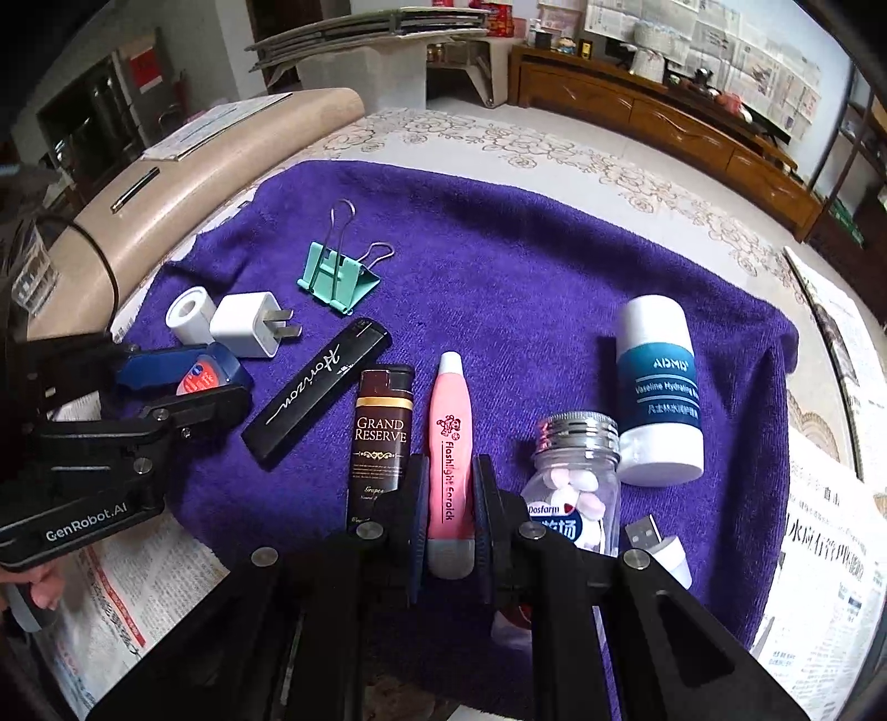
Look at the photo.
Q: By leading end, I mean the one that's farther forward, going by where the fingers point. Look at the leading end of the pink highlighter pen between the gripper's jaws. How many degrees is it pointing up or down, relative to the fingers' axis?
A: Up by 46 degrees.
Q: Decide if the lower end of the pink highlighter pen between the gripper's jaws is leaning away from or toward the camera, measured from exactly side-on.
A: Toward the camera.
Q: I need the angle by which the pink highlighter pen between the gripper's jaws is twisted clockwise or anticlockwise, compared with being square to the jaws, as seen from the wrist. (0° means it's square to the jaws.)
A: 0 degrees.
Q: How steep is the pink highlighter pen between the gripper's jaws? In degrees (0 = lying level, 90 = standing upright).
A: 0 degrees.
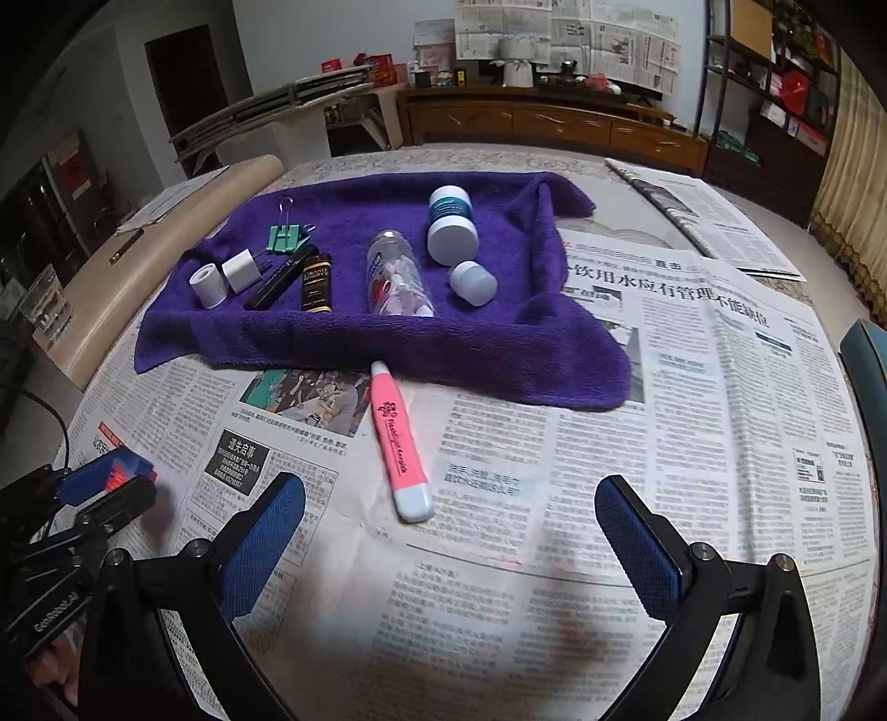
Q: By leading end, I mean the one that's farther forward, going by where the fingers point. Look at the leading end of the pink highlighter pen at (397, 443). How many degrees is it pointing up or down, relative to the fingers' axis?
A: Up by 39 degrees.
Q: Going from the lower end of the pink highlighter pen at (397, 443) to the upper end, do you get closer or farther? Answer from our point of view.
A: Farther.
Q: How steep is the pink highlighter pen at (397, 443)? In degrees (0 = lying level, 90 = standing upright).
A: 1 degree.
